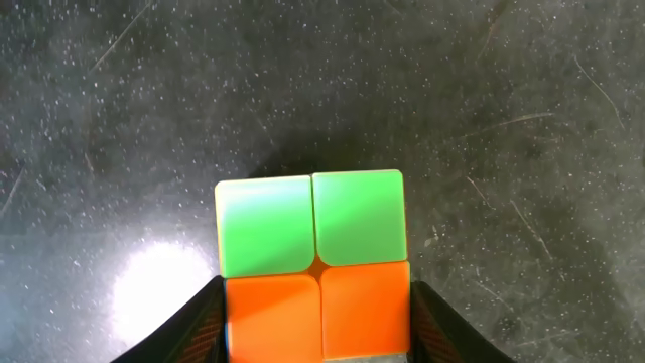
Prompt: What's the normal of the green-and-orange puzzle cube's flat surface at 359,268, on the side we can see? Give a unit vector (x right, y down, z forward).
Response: (0.09, -0.09, -0.99)

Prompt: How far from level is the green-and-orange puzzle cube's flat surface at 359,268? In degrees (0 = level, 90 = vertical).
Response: 4°

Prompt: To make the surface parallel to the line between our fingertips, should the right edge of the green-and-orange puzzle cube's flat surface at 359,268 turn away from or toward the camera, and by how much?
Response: Turn it 5° toward the camera

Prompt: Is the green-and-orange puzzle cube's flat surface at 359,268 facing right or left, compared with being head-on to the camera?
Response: Right

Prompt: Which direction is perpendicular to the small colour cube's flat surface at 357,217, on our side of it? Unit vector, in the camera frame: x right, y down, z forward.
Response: (0.11, -0.08, -0.99)

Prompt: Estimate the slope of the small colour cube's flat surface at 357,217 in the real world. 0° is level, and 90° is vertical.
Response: 3°

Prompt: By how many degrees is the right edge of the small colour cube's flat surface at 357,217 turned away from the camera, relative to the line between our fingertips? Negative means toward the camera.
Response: 7

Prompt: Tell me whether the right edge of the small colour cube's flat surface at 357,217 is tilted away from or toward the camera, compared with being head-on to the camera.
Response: Away

